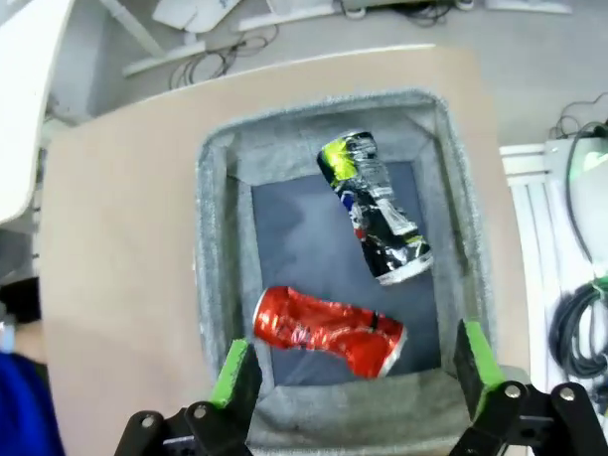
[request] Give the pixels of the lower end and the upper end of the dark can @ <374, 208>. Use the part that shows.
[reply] <409, 279> and <337, 139>
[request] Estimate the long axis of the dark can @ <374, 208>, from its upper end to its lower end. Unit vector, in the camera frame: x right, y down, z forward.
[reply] (0.42, 0.89, -0.19)
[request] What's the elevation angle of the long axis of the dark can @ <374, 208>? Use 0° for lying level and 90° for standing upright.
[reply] 2 deg.
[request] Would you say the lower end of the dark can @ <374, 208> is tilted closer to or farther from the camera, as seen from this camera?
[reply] Closer to the camera.
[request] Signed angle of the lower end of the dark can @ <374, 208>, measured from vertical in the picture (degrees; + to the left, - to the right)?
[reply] -27
